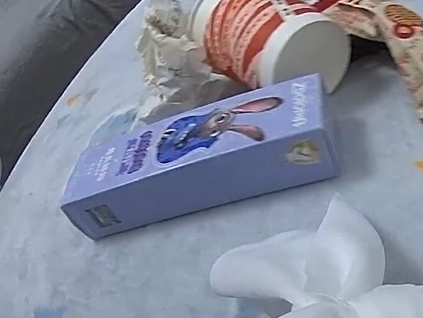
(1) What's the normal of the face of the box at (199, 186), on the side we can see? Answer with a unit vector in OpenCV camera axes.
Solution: [-0.15, 0.65, -0.75]
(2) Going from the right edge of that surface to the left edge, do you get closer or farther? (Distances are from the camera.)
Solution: farther
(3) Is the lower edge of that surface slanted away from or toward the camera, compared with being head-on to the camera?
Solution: away from the camera
